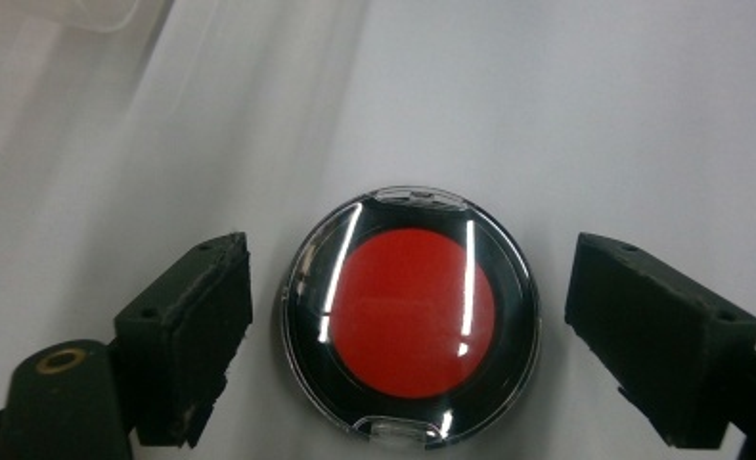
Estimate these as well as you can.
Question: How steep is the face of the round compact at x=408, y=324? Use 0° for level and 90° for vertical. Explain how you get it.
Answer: Normal (right, down, forward): (0.00, -0.23, -0.97)
Up: (0.00, -0.25, -0.97)
Result: 2 deg

